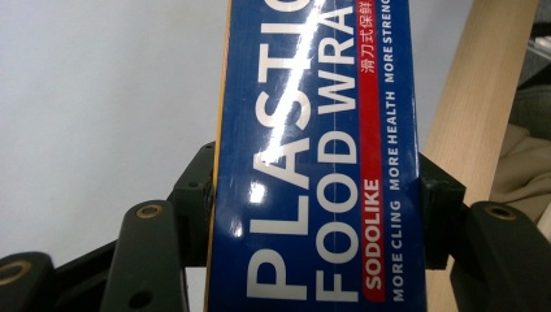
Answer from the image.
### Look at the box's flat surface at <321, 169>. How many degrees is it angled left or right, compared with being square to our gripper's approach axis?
2 degrees left

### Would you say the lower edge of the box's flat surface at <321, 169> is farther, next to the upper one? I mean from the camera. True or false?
false

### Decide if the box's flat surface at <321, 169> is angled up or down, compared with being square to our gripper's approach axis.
up

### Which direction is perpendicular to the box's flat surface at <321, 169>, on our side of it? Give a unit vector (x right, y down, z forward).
(-0.04, -0.23, -0.97)

